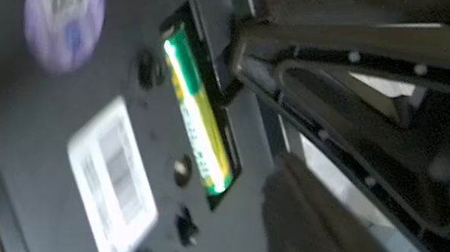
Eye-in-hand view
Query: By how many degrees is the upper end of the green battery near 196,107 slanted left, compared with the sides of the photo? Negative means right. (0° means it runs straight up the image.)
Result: 17
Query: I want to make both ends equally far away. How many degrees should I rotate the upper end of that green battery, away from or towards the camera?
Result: Turn it 35° away from the camera.
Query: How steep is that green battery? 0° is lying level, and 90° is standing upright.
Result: 0°.
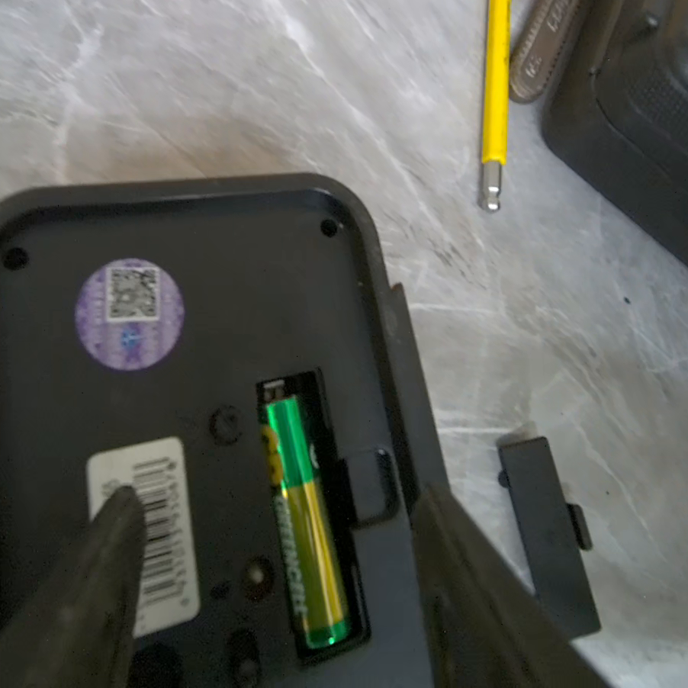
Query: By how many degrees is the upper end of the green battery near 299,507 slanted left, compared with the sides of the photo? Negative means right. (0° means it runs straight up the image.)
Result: 11
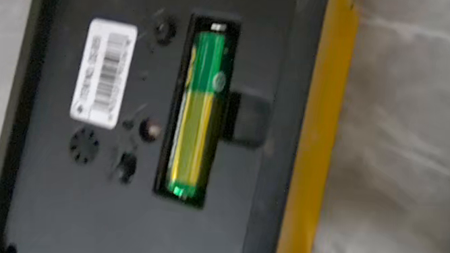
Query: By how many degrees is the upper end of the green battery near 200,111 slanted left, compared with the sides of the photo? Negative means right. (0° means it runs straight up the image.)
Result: -11
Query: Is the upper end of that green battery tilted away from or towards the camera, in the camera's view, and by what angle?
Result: 2° away.
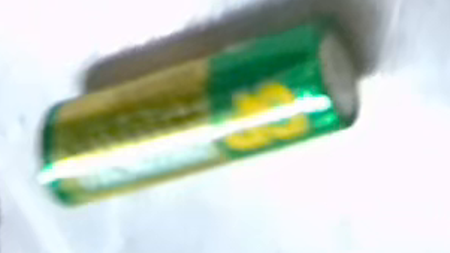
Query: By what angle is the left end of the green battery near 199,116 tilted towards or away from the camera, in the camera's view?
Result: 30° away.
